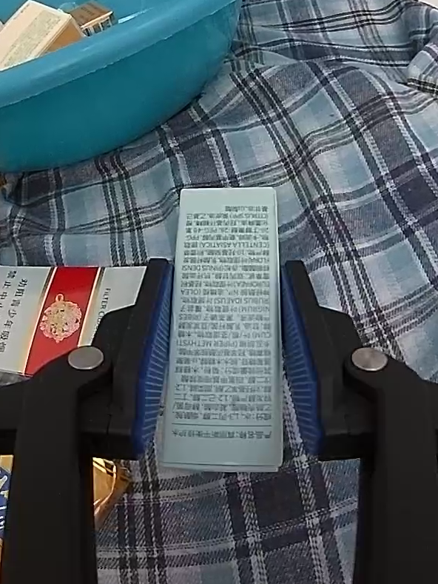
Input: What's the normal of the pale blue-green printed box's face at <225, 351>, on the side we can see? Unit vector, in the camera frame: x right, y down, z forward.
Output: x=-0.13, y=-0.37, z=-0.92
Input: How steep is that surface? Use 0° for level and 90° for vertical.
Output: 9 degrees
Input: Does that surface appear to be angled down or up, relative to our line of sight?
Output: up
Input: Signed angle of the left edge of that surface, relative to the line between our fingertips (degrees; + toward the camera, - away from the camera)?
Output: -8
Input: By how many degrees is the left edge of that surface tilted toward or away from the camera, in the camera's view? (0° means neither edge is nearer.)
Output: away by 7 degrees
